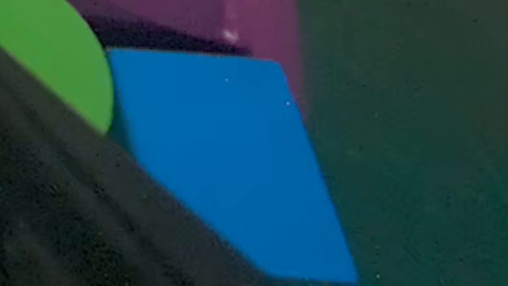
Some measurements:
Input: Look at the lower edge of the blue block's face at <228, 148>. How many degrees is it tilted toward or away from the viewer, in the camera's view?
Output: toward by 8 degrees
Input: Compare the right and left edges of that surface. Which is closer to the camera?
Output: left
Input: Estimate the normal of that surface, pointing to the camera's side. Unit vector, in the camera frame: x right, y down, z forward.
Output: [0.50, -0.13, -0.85]
